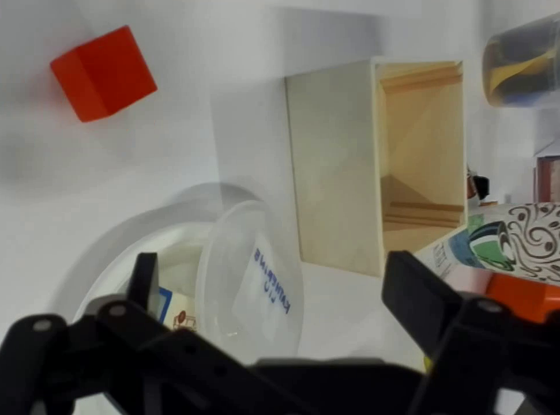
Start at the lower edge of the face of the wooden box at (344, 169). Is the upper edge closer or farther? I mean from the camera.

closer

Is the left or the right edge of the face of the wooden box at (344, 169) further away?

left

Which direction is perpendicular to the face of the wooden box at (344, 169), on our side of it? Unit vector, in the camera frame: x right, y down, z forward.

(-0.65, 0.22, -0.73)

